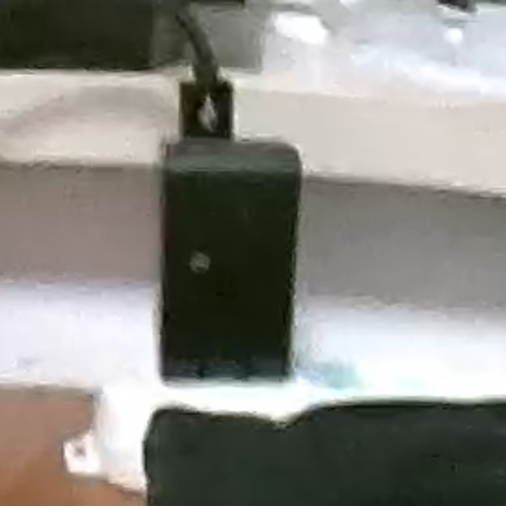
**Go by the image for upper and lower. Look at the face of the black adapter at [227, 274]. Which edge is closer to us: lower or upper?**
the upper edge

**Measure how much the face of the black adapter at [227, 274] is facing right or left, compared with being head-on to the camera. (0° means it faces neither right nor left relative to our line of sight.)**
5° right

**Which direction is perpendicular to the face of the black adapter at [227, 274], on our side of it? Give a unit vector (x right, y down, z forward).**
(0.10, 0.20, -0.98)

